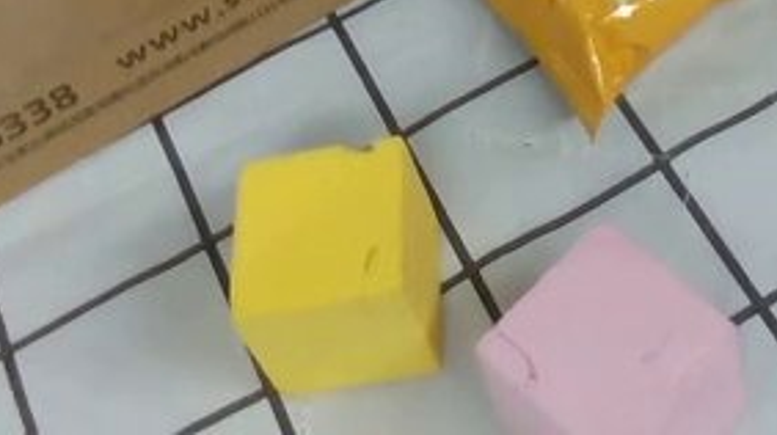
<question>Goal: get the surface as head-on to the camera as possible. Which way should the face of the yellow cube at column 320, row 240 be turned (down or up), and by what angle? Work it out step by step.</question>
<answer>Normal (right, down, forward): [-0.26, -0.49, -0.83]
Result: turn it down by 30°</answer>
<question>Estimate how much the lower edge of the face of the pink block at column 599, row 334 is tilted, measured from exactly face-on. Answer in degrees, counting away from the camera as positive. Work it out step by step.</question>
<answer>Normal (right, down, forward): [-0.23, -0.47, -0.85]
Result: -24</answer>
